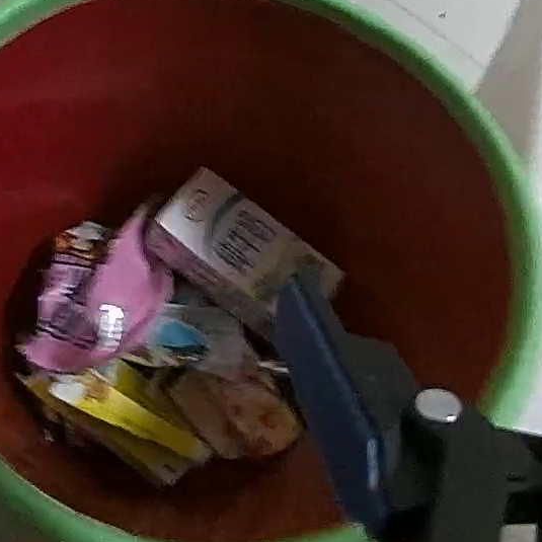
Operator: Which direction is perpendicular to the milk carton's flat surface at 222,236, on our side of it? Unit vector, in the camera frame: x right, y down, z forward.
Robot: x=0.30, y=-0.17, z=-0.94
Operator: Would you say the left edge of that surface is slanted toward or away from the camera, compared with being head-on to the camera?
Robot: Toward the camera.
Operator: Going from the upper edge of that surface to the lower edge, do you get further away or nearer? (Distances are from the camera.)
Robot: Nearer.
